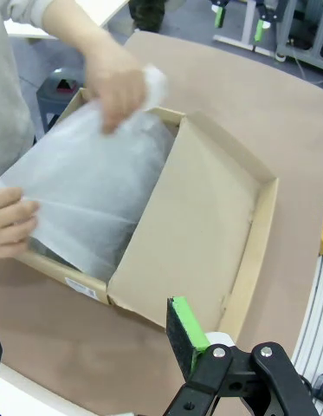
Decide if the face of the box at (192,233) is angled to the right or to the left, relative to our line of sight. To the right
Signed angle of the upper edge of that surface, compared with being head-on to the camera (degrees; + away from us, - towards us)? 6
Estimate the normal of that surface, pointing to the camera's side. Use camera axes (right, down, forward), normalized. x=0.62, y=-0.14, z=-0.77
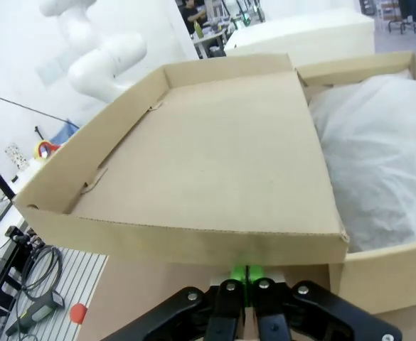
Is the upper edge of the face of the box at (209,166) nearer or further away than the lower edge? Further away
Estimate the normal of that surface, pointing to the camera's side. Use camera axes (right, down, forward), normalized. x=-0.21, y=-0.80, z=-0.56
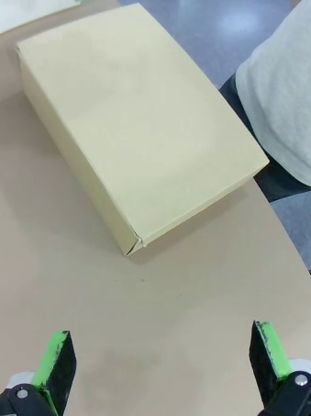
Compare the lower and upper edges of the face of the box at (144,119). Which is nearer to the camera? The lower edge
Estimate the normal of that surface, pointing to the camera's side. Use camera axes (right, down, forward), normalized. x=0.20, y=-0.28, z=-0.94
